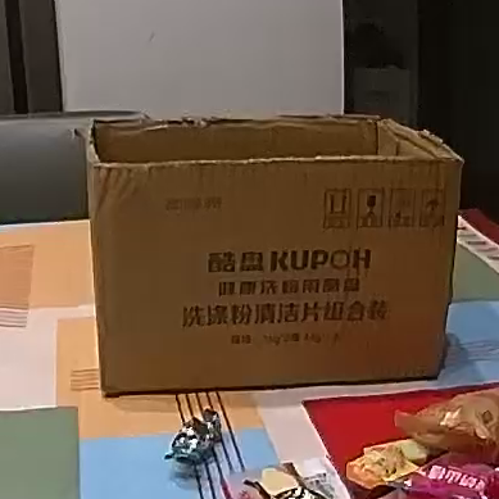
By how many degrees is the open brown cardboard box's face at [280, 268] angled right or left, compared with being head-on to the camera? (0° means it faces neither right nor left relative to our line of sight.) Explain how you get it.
Normal (right, down, forward): x=0.17, y=0.34, z=-0.92
Result: right by 13 degrees
